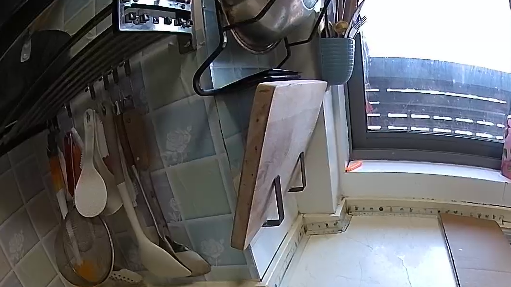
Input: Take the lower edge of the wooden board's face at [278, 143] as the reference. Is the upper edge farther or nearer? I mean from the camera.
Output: Nearer
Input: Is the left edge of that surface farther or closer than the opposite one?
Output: Closer
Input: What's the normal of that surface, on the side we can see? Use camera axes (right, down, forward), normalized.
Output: x=0.91, y=0.25, z=-0.33
